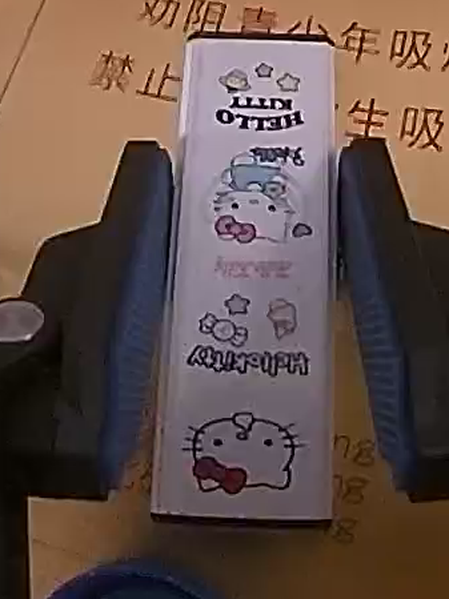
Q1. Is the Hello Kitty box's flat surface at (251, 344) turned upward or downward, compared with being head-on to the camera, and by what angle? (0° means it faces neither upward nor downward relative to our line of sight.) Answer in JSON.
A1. {"direction": "up", "degrees": 5}

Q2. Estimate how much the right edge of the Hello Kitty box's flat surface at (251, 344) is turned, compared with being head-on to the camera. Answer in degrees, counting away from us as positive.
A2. -4

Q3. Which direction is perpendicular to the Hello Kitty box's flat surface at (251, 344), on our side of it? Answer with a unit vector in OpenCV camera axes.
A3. x=-0.10, y=-0.15, z=-0.98

